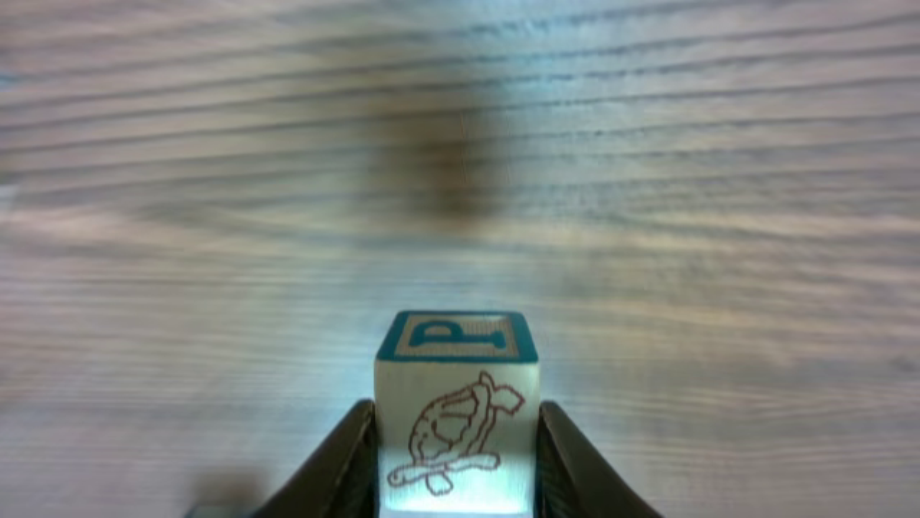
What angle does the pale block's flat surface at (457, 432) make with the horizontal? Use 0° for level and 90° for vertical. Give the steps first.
Normal (right, down, forward): x=0.02, y=0.05, z=-1.00
Up: x=0.02, y=0.32, z=-0.95
Result: 16 degrees
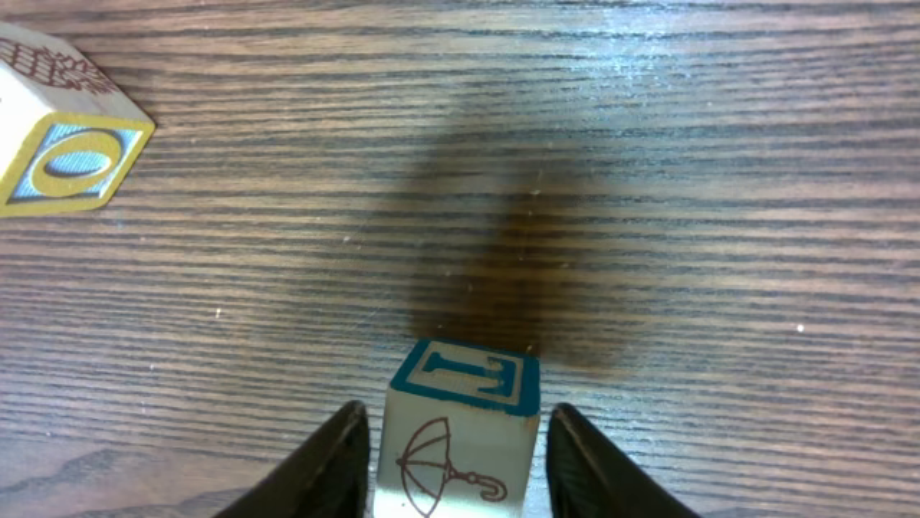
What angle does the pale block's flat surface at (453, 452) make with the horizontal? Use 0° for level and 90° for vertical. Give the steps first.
Normal (right, down, forward): x=-0.07, y=-0.05, z=-1.00
Up: x=-0.15, y=0.19, z=-0.97
Result: 14 degrees
